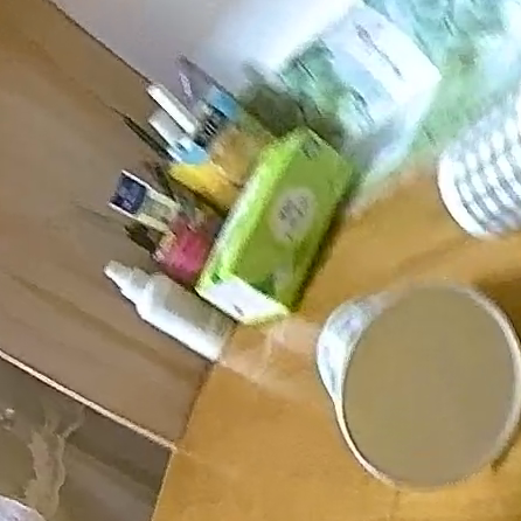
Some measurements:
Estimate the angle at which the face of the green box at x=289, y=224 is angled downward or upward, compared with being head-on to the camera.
Upward by 12 degrees
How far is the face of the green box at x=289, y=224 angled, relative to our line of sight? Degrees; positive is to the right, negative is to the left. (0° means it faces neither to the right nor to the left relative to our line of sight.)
25
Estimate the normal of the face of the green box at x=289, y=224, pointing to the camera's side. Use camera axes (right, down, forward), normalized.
x=0.38, y=-0.16, z=-0.91
